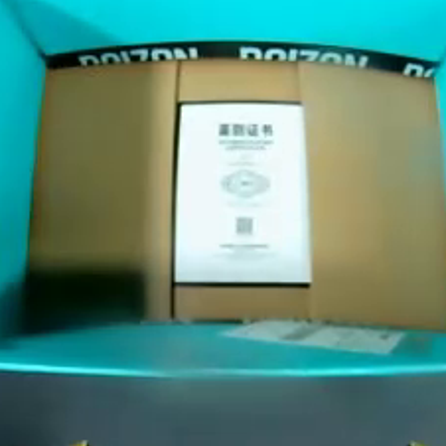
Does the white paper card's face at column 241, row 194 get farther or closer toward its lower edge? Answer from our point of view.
closer
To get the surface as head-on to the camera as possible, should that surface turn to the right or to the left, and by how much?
turn it right by 1°
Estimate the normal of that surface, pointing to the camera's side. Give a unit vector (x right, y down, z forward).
[-0.06, -0.19, -0.98]
